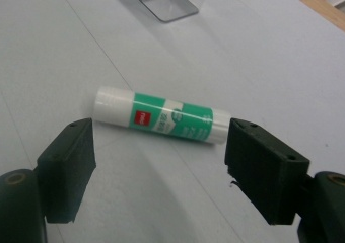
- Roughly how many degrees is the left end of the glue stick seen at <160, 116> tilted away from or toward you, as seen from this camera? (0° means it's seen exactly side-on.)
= toward by 7°
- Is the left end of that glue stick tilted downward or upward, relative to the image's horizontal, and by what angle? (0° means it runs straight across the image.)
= up by 12°
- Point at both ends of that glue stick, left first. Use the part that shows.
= <96, 101> and <227, 130>
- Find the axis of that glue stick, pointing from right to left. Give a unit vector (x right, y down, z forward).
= [-0.96, -0.21, -0.17]
